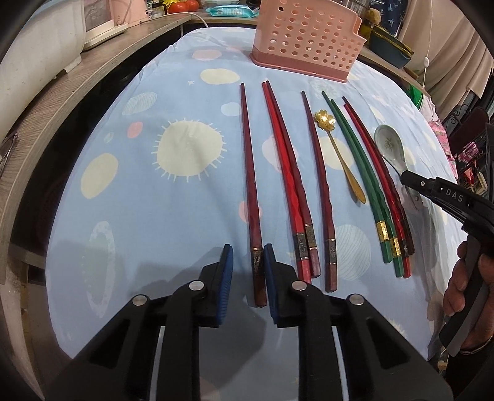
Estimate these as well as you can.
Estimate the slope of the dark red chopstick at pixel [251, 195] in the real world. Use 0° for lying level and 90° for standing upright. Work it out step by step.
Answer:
Ends: upper [241, 83]; lower [261, 307]
Axis, lower to upper (right, down, forward): (-0.07, -0.90, 0.43)
Up: (0.12, -0.42, -0.90)
Result: 1 deg
